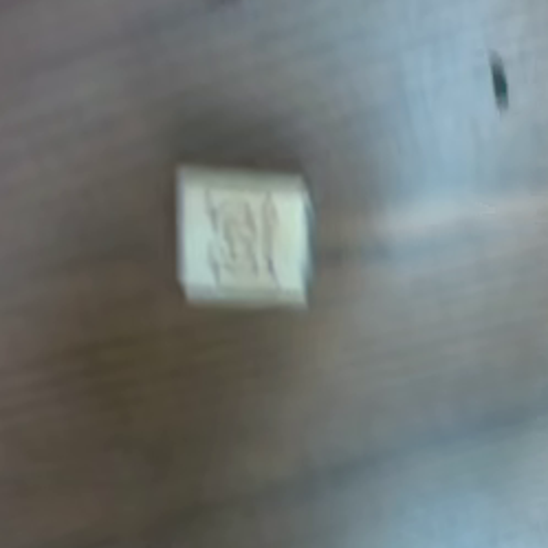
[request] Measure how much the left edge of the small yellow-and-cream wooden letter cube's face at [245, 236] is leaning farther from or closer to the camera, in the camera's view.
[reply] Farther by 7 degrees
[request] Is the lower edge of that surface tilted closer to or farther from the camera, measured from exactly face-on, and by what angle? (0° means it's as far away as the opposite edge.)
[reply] Farther by 7 degrees
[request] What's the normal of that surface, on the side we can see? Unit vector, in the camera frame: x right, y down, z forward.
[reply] x=-0.09, y=0.17, z=-0.98
